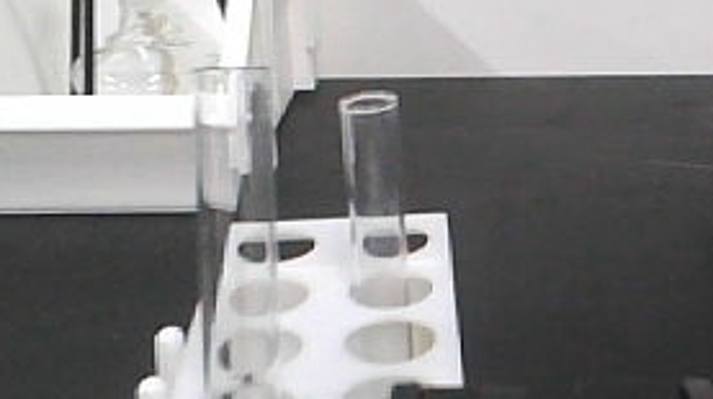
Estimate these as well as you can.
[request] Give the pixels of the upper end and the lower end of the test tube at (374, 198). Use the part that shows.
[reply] (367, 91) and (380, 306)
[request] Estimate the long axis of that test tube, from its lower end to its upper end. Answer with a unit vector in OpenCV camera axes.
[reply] (-0.06, -0.82, -0.57)
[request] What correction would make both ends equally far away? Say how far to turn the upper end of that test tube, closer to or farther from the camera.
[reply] turn it farther from the camera by 35 degrees
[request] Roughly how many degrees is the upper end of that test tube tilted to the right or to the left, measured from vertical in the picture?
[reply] left by 3 degrees
